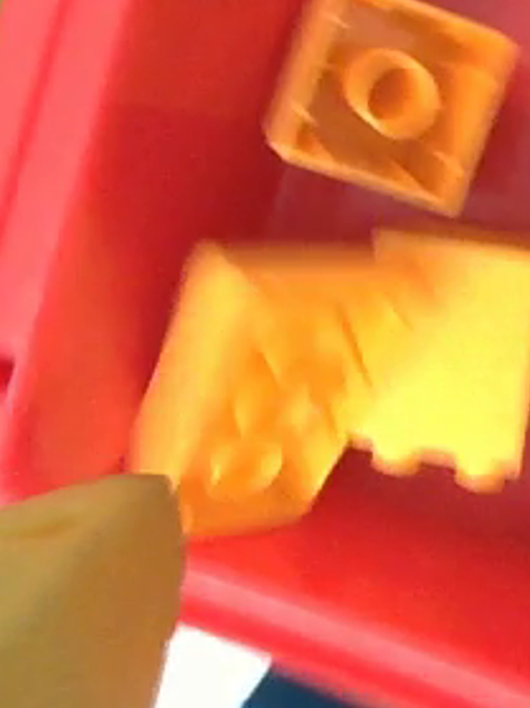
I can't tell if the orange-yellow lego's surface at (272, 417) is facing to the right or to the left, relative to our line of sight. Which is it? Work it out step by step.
Normal (right, down, forward): [0.48, 0.52, -0.71]
Result: to the right
